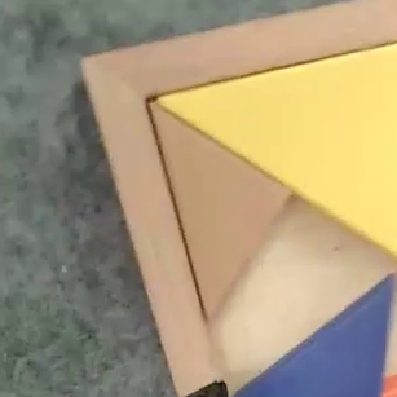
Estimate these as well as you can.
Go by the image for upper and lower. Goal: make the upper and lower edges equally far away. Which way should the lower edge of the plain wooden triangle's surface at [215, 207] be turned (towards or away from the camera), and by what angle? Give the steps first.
Normal (right, down, forward): x=0.04, y=0.00, z=-1.00
Result: turn it 1 deg towards the camera
